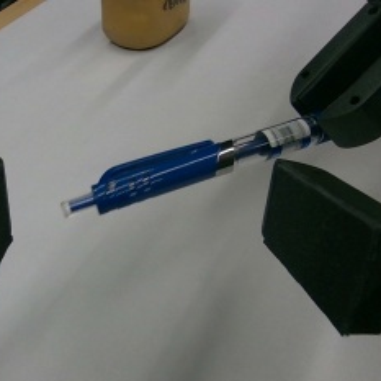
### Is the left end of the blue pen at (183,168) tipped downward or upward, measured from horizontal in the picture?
down

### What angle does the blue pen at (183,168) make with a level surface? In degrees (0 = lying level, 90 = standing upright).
6°

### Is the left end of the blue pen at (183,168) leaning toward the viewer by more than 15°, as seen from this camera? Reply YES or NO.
YES

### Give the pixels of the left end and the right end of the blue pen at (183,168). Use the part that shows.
(61,204) and (324,126)

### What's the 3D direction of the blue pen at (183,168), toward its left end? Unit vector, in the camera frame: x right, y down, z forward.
x=-0.89, y=0.28, z=-0.35

